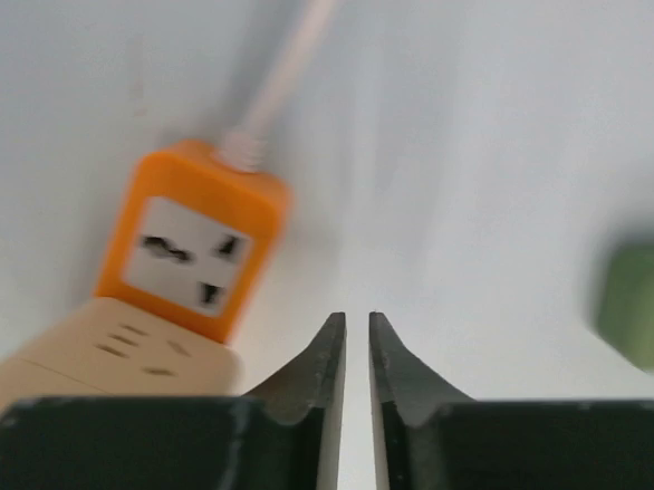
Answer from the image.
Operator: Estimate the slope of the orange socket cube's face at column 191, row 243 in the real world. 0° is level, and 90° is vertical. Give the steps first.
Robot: Normal (right, down, forward): (-0.03, 0.21, -0.98)
Up: (-0.01, 0.32, -0.95)
Result: 7 degrees.
